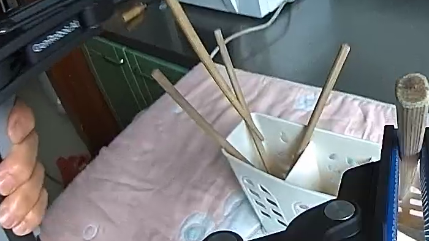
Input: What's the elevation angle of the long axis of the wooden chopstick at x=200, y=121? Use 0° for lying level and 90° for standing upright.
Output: 69 deg.
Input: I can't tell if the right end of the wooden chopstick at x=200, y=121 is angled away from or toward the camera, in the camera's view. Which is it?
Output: Away from the camera.
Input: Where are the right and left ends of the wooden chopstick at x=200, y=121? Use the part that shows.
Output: x=251, y=168 and x=153, y=71
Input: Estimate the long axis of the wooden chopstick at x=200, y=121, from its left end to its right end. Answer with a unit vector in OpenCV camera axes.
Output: x=0.60, y=0.58, z=0.56
